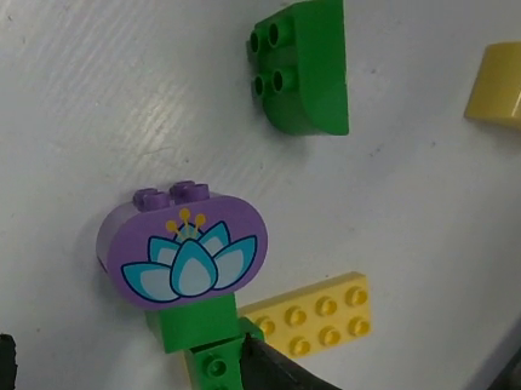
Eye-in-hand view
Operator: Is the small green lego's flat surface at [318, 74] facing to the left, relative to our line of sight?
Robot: Nope
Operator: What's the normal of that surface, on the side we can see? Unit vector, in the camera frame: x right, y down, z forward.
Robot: x=0.42, y=0.13, z=-0.90
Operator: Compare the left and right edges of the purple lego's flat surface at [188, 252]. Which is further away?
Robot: Right
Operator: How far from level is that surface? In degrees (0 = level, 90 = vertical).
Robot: 1°
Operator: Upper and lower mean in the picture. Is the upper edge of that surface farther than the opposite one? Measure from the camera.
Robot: Nope
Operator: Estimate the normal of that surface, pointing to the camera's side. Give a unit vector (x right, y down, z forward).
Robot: x=0.43, y=0.09, z=-0.90
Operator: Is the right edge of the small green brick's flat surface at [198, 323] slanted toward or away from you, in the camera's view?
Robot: Away
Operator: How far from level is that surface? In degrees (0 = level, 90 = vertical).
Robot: 2°
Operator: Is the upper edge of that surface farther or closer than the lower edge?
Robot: Closer
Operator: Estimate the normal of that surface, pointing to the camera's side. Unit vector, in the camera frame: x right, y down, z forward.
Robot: x=0.41, y=0.09, z=-0.91
